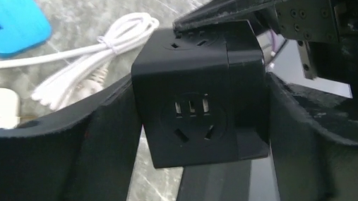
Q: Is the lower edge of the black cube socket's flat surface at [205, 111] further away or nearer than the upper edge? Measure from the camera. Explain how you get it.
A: Normal (right, down, forward): x=-0.12, y=0.46, z=-0.88
Result: Further away
